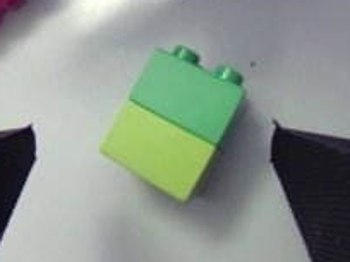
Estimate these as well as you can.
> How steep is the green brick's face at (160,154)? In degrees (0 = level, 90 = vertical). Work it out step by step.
Normal (right, down, forward): x=-0.18, y=-0.11, z=-0.98
Up: x=-0.17, y=-0.12, z=-0.98
Result: 0°
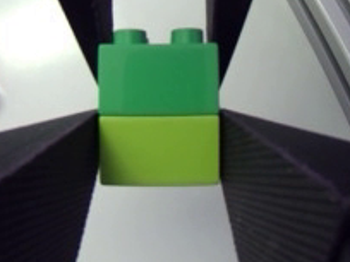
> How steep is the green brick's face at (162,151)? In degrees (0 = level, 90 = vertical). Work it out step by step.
Normal (right, down, forward): x=0.00, y=0.27, z=-0.96
Up: x=0.03, y=-0.17, z=-0.98
Result: 26°
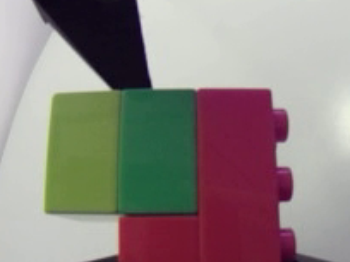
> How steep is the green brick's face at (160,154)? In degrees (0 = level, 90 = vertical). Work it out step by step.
Normal (right, down, forward): x=-0.02, y=-0.28, z=-0.96
Up: x=-0.69, y=-0.42, z=-0.59
Result: 45°
